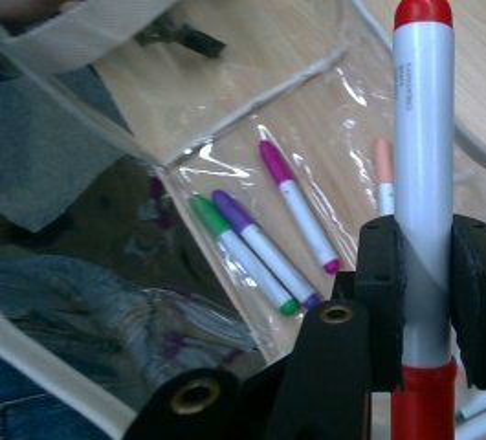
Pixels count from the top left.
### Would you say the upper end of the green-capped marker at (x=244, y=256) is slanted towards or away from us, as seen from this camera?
Away from us

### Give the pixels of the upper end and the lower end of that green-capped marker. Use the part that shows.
(x=191, y=196) and (x=293, y=313)

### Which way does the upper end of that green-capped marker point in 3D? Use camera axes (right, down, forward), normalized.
(-0.58, -0.69, 0.43)

